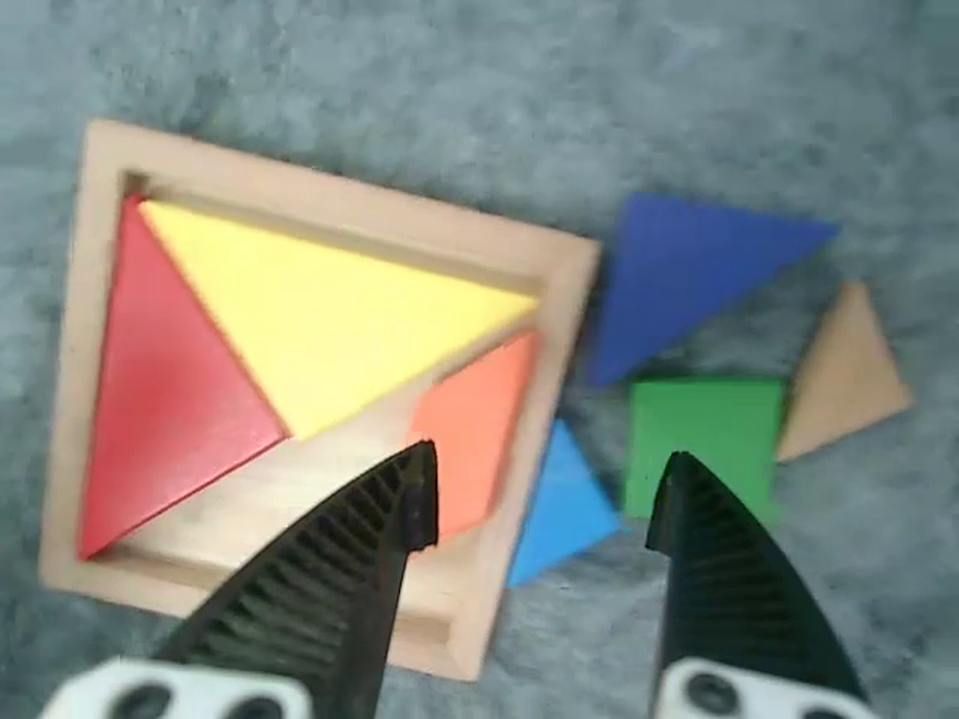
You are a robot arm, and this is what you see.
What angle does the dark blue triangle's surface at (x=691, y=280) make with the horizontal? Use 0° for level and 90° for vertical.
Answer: 2 deg
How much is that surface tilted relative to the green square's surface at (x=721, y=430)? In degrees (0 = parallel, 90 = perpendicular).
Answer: 4 deg
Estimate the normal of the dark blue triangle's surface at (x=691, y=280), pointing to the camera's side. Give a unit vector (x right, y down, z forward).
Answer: (-0.05, 0.20, -0.98)
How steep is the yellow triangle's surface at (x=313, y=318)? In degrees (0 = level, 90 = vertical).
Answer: 2 deg
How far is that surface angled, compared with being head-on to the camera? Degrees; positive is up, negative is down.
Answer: -8
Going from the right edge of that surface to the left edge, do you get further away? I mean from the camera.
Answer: Yes
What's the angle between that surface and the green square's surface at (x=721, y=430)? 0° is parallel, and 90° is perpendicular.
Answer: 3 deg
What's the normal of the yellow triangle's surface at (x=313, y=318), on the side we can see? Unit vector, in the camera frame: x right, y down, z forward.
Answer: (-0.08, 0.19, -0.98)
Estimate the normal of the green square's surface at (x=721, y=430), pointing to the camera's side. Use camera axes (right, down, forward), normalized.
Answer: (-0.11, 0.24, -0.96)
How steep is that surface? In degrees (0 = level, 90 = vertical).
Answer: 2 deg
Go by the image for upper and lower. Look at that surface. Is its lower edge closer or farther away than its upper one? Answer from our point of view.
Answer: Farther away
